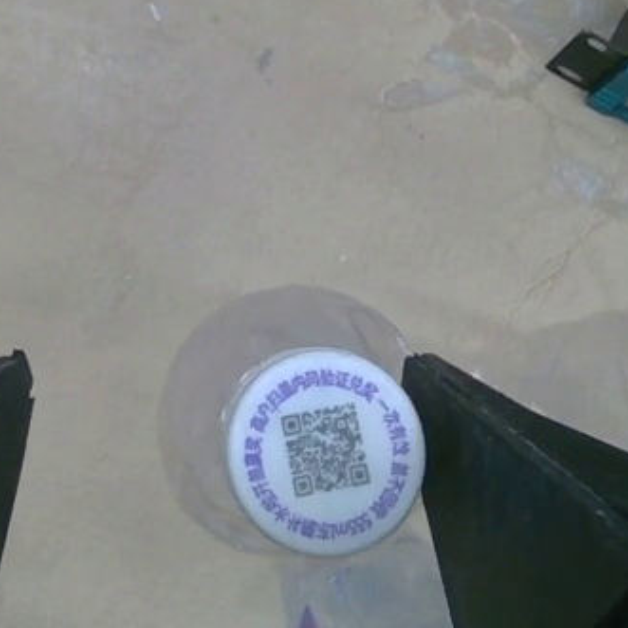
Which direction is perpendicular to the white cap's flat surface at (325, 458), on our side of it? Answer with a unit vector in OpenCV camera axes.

(0.08, -0.08, -0.99)

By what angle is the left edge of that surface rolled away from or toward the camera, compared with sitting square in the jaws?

Away by 2°

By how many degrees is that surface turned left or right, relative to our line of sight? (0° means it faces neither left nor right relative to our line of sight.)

Right by 5°

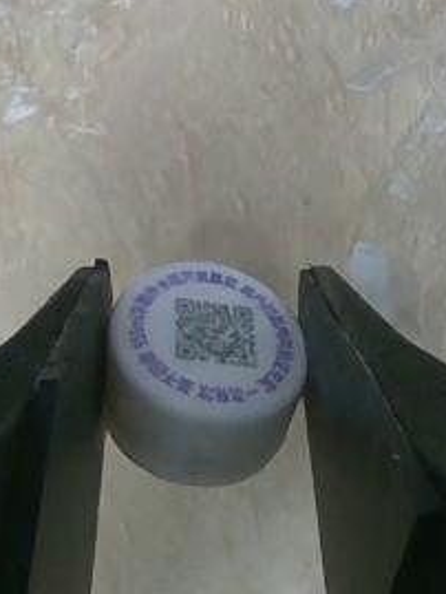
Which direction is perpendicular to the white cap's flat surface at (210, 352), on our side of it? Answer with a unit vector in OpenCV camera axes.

(0.18, -0.63, -0.76)

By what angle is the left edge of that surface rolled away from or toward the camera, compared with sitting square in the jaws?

Toward by 10°

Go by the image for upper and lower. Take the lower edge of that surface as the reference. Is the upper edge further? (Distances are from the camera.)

Yes

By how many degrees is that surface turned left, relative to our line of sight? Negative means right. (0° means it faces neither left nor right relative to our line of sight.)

-12

